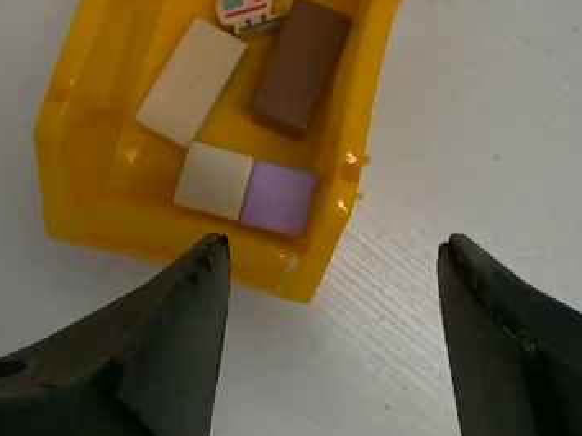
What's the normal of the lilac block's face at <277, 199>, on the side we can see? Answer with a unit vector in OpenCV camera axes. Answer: [0.06, 0.02, -1.00]
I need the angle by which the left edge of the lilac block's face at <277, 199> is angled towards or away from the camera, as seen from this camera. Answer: 2° towards
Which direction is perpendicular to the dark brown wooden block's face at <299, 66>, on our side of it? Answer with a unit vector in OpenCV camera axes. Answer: [0.01, -0.01, -1.00]
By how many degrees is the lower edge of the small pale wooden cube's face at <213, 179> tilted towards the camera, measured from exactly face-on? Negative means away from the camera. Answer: 5
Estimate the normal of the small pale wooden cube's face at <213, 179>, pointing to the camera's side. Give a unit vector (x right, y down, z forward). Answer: [0.01, -0.03, -1.00]
